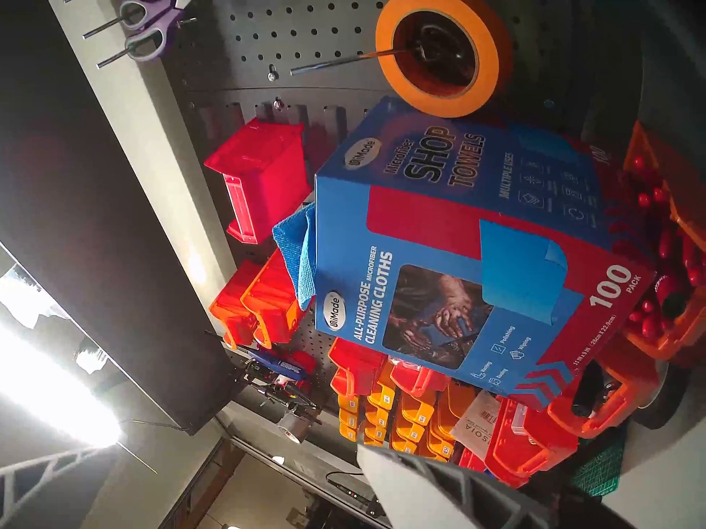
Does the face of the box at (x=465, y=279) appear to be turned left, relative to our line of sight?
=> yes
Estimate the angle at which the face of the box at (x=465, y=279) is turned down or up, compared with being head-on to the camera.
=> down by 38 deg
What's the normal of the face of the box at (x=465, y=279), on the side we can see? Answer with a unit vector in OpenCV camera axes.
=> (-0.34, 0.59, -0.73)
